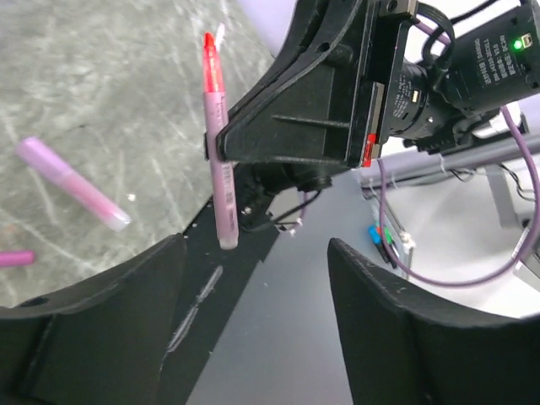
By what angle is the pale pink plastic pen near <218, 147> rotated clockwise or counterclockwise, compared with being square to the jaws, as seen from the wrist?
Counterclockwise by 4 degrees
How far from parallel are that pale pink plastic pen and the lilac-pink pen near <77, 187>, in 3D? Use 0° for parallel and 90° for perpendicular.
36 degrees
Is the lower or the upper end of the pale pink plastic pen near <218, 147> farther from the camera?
Lower
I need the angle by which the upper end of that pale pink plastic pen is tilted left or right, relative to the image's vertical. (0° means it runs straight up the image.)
Left by 6 degrees
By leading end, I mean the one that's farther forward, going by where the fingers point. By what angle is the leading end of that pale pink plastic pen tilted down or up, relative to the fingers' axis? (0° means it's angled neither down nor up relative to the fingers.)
Up by 59 degrees
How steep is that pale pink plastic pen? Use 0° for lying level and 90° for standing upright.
24 degrees
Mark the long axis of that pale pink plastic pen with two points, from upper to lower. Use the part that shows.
<206, 33> and <229, 249>
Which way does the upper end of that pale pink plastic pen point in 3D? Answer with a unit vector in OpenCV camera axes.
[-0.05, -0.94, -0.33]
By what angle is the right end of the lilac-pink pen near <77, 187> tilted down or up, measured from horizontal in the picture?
Down by 39 degrees
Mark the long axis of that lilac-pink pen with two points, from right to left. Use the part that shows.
<126, 226> and <21, 141>
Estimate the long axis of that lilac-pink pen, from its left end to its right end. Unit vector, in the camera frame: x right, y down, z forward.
[0.60, 0.67, 0.44]
